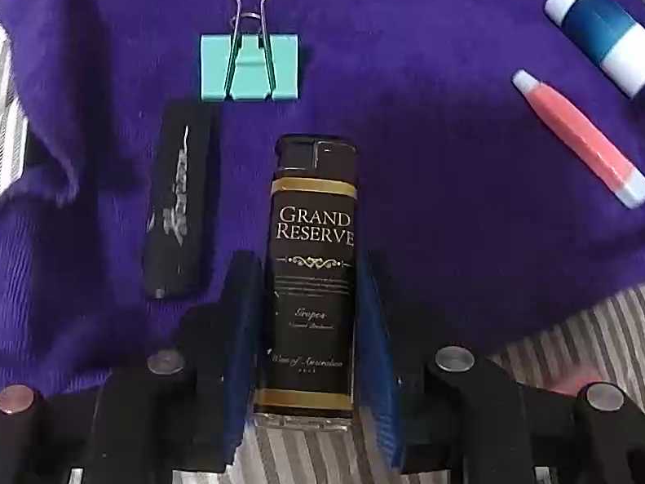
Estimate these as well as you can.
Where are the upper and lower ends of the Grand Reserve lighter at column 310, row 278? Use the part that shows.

column 313, row 136 and column 308, row 420

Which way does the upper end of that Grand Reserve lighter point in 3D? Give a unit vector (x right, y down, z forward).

(0.01, -0.96, 0.29)

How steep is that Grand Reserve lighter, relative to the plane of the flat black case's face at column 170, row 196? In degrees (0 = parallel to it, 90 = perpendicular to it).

5°

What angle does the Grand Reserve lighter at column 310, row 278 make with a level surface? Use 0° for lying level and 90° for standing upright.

3°

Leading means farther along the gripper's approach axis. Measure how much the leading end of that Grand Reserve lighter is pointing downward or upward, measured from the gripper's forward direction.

up by 46°

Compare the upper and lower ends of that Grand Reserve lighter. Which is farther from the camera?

upper

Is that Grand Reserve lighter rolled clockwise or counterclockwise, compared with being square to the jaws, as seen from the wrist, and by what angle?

CW by 2°

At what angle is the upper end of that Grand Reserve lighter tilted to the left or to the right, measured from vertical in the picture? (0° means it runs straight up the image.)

right by 1°

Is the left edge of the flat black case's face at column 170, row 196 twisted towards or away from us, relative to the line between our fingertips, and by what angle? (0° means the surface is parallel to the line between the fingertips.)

towards by 8°

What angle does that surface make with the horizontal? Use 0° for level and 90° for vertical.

3°

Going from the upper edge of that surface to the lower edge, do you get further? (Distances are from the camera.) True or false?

false

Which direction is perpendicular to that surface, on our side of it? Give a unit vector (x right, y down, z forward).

(0.18, -0.36, -0.92)

